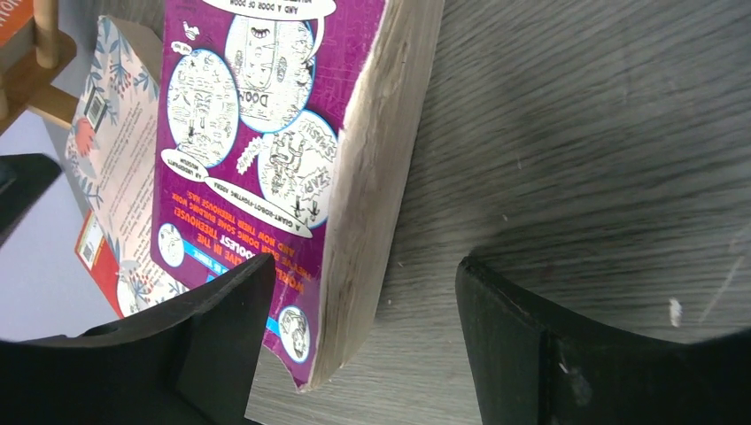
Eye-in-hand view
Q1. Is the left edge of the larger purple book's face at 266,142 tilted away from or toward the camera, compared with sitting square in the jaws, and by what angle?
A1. 34 degrees away

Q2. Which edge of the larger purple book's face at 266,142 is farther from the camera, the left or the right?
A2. left

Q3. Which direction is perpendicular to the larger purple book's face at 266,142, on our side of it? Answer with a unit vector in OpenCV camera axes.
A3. [-0.55, 0.15, -0.82]

